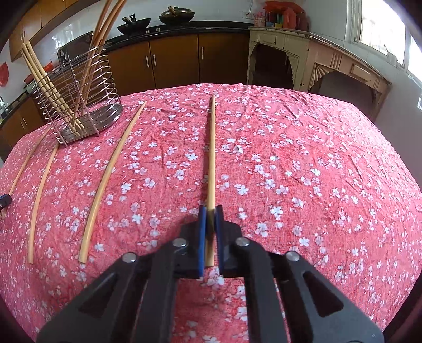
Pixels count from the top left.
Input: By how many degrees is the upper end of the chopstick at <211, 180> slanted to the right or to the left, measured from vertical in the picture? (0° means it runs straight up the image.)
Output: 1 deg right
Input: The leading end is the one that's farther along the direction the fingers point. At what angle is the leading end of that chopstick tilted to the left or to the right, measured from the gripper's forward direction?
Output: 2 deg right
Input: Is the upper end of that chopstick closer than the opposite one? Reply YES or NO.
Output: NO
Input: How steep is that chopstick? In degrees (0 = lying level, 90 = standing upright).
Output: 0 deg
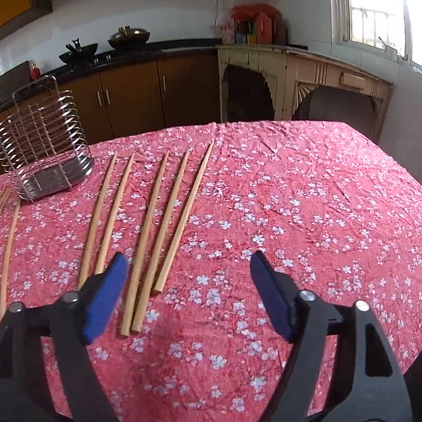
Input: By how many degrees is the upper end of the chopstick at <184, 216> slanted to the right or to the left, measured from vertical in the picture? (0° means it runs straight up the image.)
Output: 20 deg right
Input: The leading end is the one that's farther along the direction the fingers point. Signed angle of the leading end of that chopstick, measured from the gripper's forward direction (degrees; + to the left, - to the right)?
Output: -16
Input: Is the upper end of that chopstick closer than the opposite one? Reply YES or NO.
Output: NO
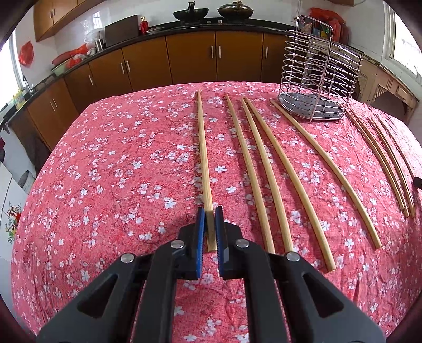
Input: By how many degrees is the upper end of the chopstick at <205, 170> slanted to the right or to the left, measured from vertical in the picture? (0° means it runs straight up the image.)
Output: 5 deg left
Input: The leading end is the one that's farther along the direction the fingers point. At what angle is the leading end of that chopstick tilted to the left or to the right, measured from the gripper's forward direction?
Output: 6 deg left
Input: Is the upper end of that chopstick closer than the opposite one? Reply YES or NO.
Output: NO
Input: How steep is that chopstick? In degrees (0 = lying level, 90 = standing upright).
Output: 0 deg
